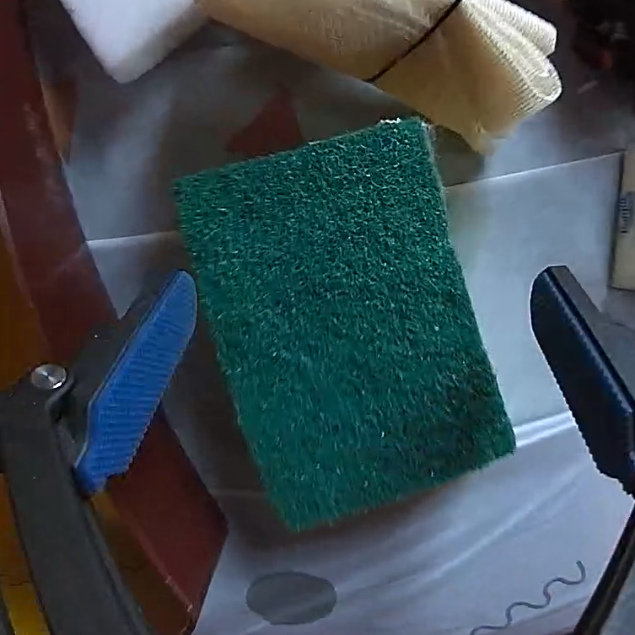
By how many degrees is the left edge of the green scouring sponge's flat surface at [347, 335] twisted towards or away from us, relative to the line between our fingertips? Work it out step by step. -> Normal (right, down, forward): x=0.05, y=0.10, z=-0.99
Line between the fingertips: x=1.00, y=0.02, z=-0.07
Result: towards by 7 degrees
